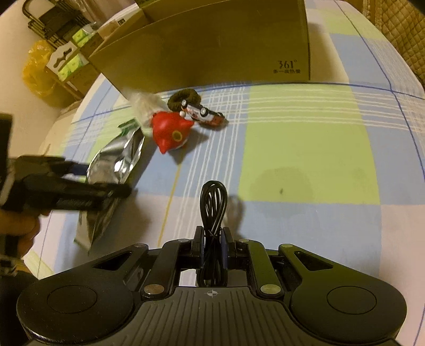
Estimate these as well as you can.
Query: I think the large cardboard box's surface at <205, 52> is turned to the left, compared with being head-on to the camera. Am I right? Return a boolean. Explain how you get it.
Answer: Normal (right, down, forward): x=-0.22, y=0.91, z=-0.34
Result: true
